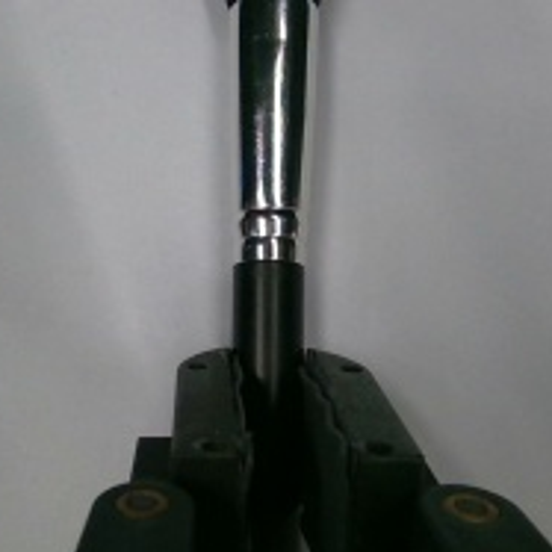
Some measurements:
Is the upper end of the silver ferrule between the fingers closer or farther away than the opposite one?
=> farther away
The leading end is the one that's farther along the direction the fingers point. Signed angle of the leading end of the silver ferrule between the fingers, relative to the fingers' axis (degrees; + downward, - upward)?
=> -72
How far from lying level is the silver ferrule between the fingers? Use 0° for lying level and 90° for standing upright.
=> 5 degrees
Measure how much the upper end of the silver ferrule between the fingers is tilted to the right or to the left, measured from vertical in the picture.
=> right by 3 degrees
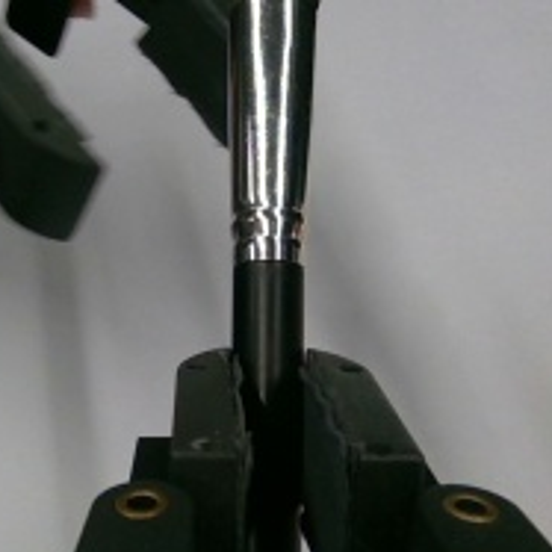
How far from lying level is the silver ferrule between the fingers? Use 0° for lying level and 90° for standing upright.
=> 36 degrees
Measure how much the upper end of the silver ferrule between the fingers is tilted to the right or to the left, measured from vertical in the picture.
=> right by 1 degree
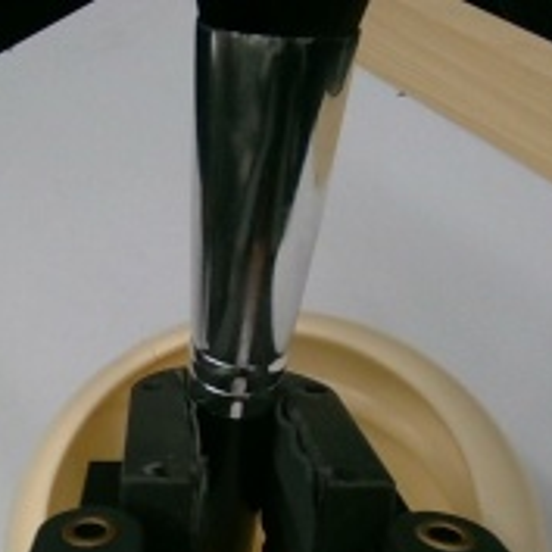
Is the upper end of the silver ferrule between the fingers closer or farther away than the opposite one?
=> closer
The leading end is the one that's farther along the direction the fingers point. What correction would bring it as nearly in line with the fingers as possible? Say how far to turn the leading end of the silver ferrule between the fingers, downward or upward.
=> turn it up by 66 degrees
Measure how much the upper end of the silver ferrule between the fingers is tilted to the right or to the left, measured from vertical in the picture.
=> right by 8 degrees
